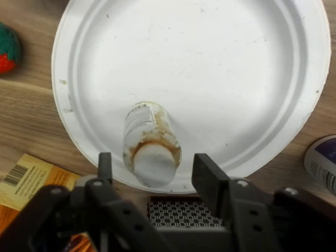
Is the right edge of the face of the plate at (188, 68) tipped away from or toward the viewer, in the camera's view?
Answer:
away
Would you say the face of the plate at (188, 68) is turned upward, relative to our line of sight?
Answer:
no
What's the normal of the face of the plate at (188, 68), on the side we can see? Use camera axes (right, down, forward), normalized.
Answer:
x=0.09, y=0.37, z=-0.92
